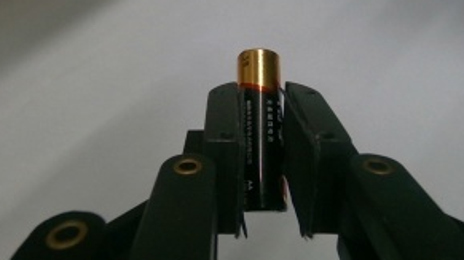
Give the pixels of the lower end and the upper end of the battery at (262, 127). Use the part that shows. (266, 209) and (257, 48)
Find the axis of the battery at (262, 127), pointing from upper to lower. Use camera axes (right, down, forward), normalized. x=0.03, y=0.98, z=-0.19
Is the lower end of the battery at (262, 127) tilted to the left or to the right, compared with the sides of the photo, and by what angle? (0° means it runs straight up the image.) 3 degrees to the right
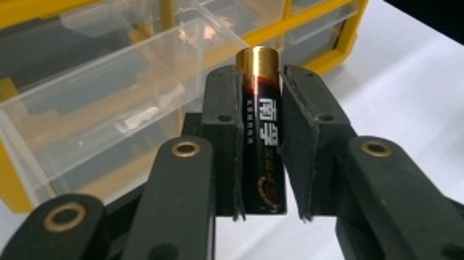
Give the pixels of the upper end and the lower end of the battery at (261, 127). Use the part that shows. (258, 46) and (265, 213)
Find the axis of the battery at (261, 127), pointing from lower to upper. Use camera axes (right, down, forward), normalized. x=-0.03, y=-1.00, z=-0.02
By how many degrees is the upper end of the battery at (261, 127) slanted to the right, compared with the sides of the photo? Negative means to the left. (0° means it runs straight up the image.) -2
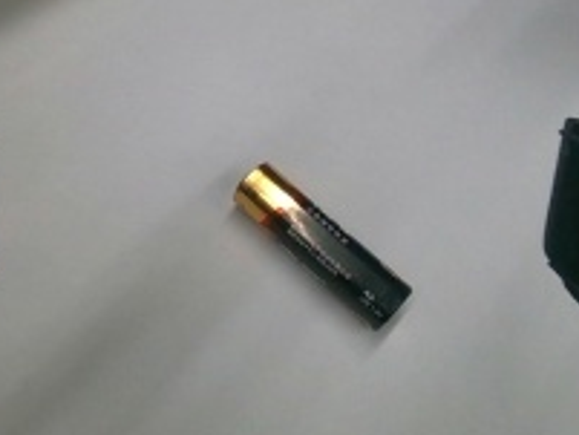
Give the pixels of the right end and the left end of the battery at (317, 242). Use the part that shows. (394, 313) and (247, 176)
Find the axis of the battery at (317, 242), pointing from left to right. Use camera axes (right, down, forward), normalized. x=0.72, y=0.67, z=-0.17
